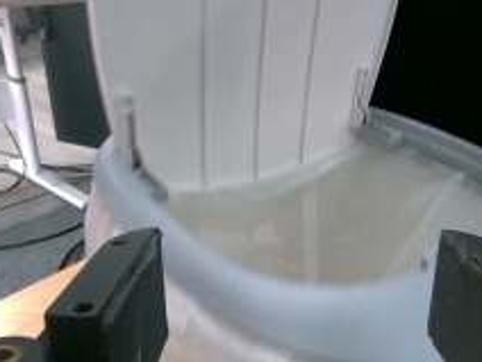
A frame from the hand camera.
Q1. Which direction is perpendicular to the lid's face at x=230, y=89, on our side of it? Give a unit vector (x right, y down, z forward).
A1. x=0.57, y=0.38, z=-0.73

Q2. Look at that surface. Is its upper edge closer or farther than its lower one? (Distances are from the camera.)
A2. Closer

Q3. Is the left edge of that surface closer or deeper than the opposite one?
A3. Closer

